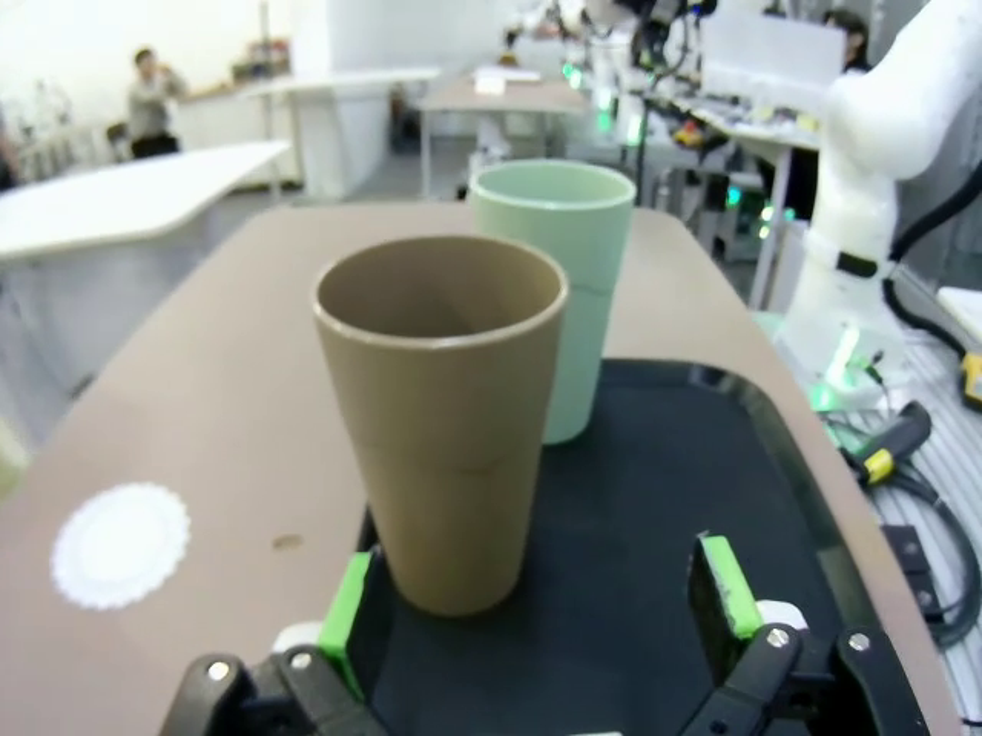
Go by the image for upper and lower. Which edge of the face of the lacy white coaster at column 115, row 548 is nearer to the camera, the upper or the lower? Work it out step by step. Normal (right, down, forward): (-0.01, -0.83, -0.56)
Result: lower
